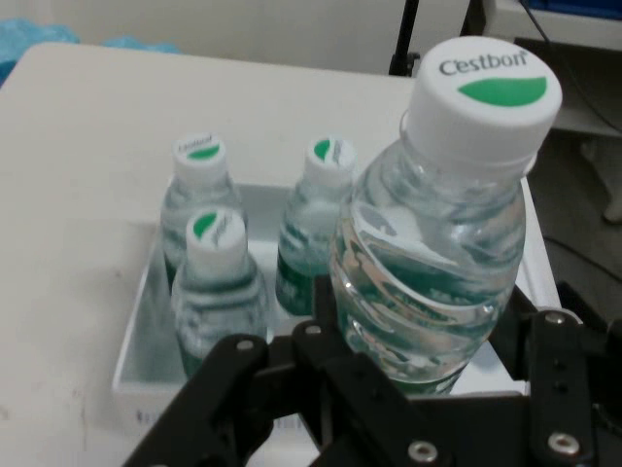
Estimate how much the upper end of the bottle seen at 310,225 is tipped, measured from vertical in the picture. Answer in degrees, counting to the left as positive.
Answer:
-16
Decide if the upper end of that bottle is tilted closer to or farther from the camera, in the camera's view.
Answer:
Closer.
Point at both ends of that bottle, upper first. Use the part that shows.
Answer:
336,137 and 285,312
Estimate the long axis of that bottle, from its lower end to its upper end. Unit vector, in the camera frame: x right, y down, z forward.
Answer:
[0.21, -0.72, -0.67]
